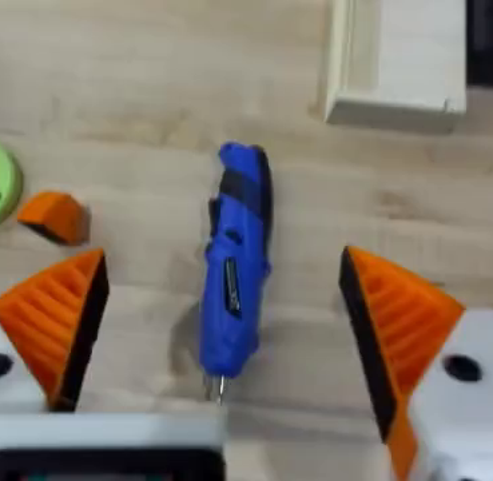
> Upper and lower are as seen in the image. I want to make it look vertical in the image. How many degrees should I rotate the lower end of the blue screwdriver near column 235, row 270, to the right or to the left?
turn it to the right by 6°
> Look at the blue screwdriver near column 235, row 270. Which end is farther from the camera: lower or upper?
the upper end
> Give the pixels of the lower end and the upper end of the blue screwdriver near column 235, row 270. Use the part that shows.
column 222, row 402 and column 247, row 144
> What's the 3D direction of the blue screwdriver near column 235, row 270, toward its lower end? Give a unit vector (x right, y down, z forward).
[-0.09, 0.96, -0.28]
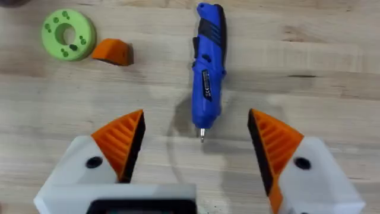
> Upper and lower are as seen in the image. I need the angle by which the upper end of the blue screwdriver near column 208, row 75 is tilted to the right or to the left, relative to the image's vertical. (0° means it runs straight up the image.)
to the right by 5°
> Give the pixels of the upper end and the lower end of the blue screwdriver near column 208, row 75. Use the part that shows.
column 214, row 3 and column 202, row 141
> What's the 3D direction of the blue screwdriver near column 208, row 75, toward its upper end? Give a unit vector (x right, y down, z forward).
[0.08, -1.00, -0.03]
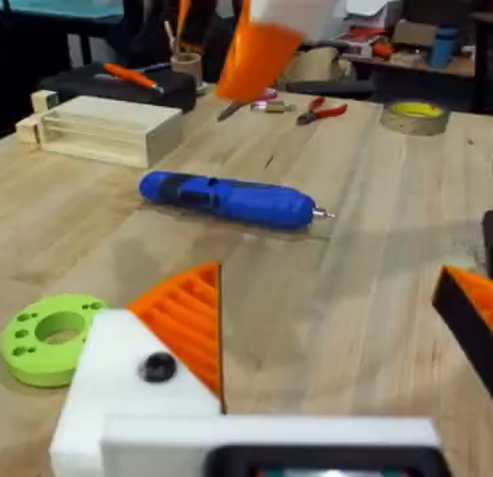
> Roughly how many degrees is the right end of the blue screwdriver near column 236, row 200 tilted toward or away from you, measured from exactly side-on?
toward me by 20°
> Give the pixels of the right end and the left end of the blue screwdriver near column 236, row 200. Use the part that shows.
column 333, row 217 and column 140, row 183
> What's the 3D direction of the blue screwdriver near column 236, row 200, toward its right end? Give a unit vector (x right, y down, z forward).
[0.94, 0.19, -0.29]
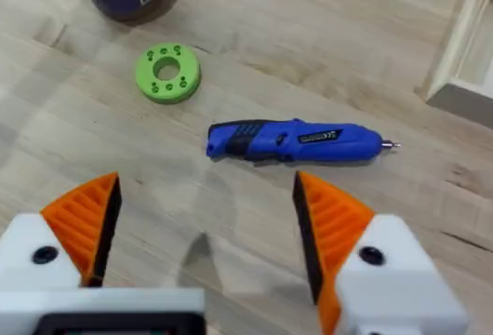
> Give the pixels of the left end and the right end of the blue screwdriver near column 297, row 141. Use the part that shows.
column 207, row 137 and column 400, row 147
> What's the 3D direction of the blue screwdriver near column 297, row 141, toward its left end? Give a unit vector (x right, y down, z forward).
[-1.00, -0.07, 0.03]
